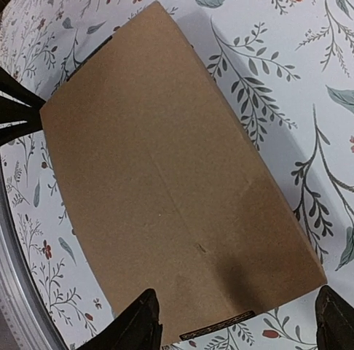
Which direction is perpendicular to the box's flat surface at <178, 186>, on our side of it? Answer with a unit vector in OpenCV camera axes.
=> [-0.44, -0.04, -0.90]
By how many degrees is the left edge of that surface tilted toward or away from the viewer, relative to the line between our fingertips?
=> away by 13 deg
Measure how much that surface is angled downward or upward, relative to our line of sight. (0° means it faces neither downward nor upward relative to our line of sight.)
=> 0 deg
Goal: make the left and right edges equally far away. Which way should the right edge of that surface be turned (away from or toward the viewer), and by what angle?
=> turn it away from the viewer by 26 deg
